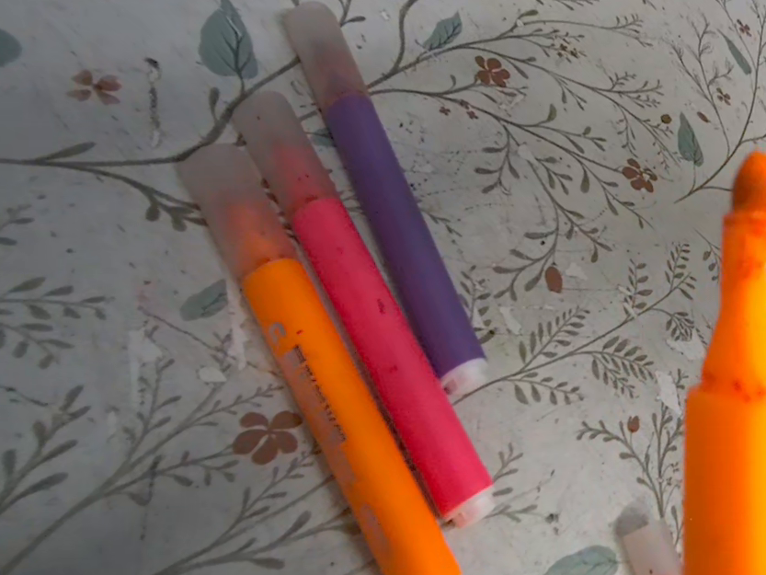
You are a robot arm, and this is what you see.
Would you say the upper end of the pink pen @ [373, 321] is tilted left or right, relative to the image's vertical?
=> left
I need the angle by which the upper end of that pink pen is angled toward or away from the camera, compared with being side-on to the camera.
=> away by 19 degrees
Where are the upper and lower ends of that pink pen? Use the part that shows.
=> [255, 93] and [476, 521]
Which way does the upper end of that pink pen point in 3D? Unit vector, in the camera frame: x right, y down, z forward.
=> x=-0.41, y=-0.85, z=0.34
